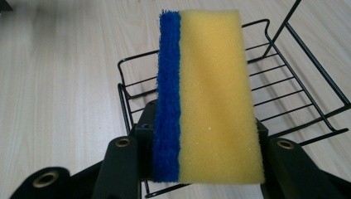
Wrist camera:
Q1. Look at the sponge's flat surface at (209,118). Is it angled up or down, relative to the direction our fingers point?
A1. up

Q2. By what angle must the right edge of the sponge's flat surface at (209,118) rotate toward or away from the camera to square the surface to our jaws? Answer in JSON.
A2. {"turn": "away", "degrees": 1}

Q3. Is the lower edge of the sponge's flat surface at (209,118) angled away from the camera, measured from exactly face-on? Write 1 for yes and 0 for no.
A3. 0

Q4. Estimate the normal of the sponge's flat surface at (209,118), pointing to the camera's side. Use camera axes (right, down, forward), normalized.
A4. (-0.02, -0.30, -0.95)

